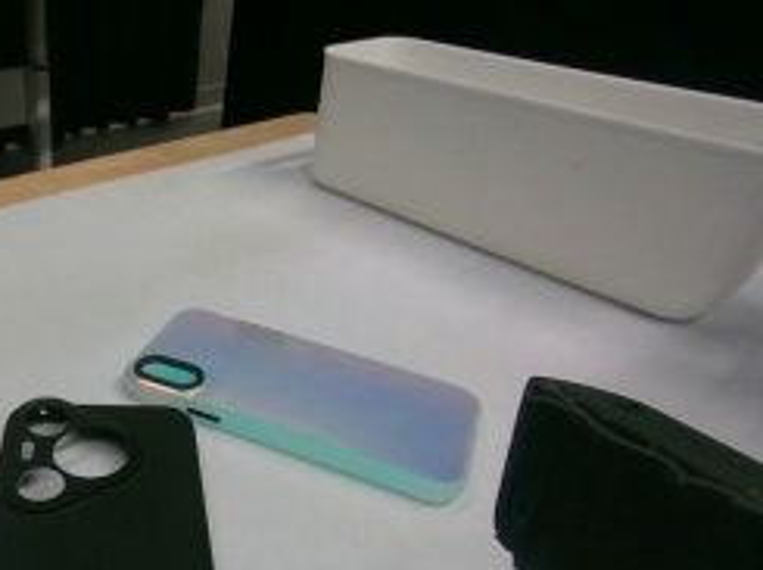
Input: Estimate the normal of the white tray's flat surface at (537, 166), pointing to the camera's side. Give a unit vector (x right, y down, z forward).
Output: (-0.57, 0.31, -0.76)
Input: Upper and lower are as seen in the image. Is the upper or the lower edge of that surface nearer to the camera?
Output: Upper
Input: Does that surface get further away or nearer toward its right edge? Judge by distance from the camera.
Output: Nearer
